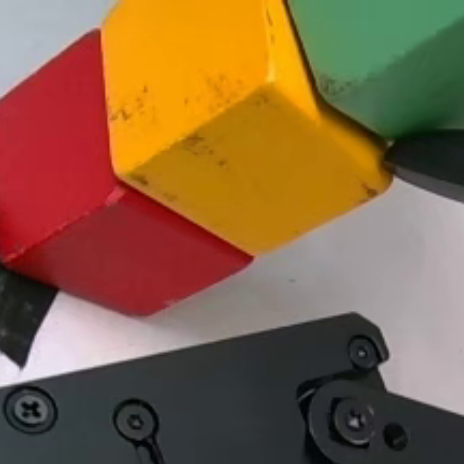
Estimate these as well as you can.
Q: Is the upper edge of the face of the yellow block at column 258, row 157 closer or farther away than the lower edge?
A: closer
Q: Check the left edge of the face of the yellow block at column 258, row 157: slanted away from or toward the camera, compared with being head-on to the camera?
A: toward
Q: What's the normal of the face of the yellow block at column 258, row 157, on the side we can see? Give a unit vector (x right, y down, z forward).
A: (0.10, 0.83, -0.55)
